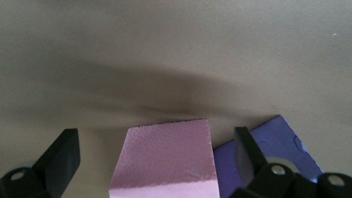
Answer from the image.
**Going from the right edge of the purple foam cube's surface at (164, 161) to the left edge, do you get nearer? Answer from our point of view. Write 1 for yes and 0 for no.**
0

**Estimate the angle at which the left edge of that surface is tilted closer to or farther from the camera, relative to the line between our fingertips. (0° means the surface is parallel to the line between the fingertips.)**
7° farther

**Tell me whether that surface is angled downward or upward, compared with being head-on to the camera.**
up

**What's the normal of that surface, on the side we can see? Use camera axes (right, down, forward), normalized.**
[-0.14, -0.86, -0.48]

